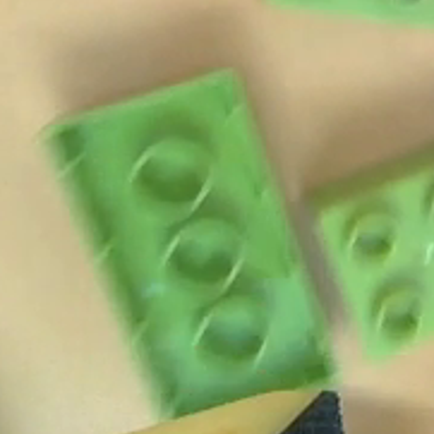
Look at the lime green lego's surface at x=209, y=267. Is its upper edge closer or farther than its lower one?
Closer
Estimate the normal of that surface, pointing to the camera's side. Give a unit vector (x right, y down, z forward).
x=-0.01, y=0.23, z=-0.97
